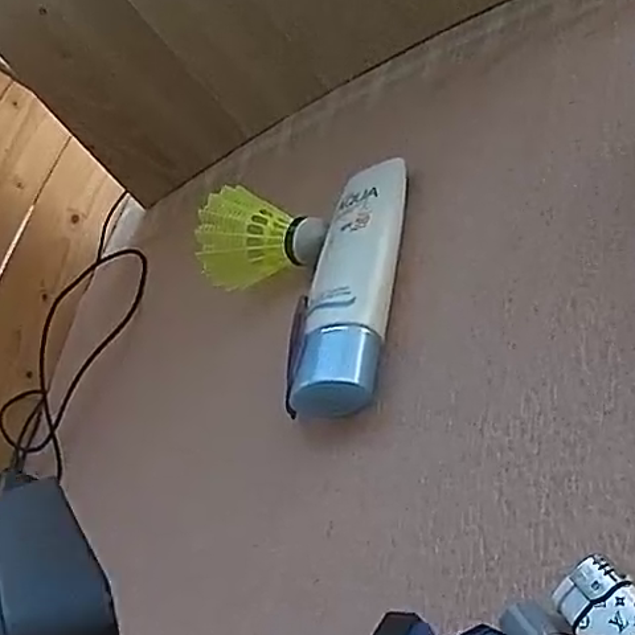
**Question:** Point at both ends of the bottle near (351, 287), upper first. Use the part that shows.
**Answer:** (383, 155) and (324, 421)

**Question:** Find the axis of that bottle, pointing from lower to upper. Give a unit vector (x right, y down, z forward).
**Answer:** [0.19, -0.82, 0.54]

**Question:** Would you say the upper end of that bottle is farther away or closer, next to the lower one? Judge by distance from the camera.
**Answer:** Farther away

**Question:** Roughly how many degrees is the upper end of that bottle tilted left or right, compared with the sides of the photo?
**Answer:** Right by 12°

